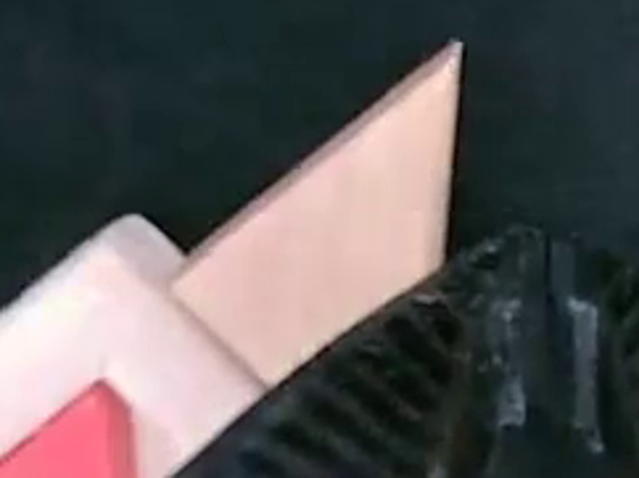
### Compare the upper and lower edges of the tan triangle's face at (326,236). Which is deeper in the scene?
lower

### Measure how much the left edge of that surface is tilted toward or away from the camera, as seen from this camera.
away by 5°

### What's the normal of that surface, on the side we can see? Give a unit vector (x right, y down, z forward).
[-0.09, 0.41, -0.91]

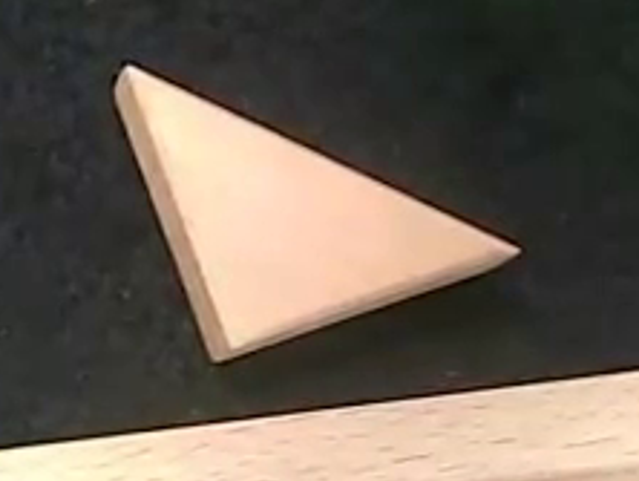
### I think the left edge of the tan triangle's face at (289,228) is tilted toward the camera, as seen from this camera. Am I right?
yes

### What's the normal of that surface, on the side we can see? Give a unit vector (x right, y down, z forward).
[0.34, -0.32, -0.89]

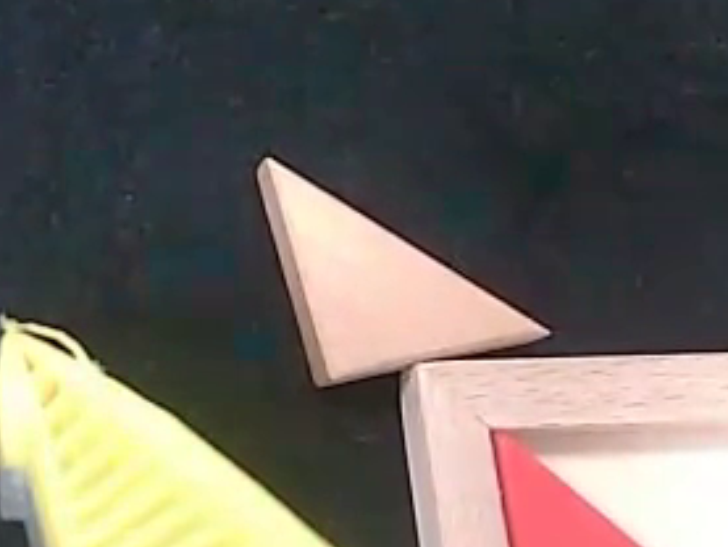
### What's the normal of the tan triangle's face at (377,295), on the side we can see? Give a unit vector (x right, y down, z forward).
[0.28, -0.24, -0.93]

